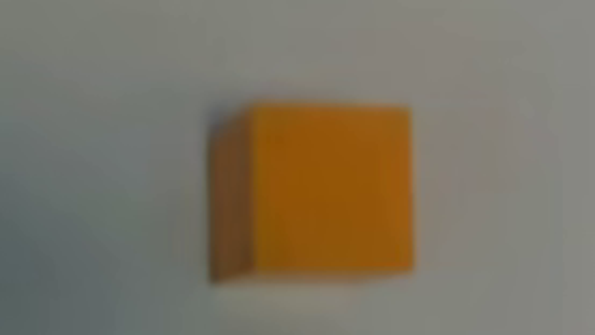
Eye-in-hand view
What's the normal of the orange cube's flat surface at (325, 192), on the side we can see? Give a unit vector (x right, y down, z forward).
[0.30, -0.26, -0.92]
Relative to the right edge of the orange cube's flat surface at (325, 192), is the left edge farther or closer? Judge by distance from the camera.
closer
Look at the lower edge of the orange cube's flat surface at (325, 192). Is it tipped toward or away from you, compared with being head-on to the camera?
toward me
